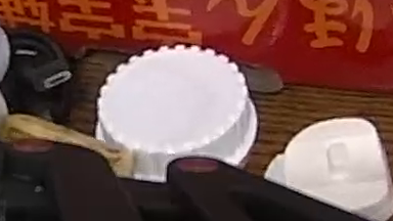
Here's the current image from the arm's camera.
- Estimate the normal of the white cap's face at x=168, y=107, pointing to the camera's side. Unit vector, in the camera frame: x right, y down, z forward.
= [-0.08, -0.65, -0.76]
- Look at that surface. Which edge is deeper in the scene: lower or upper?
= the upper edge
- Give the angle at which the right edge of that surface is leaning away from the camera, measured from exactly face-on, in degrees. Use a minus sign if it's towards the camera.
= -8
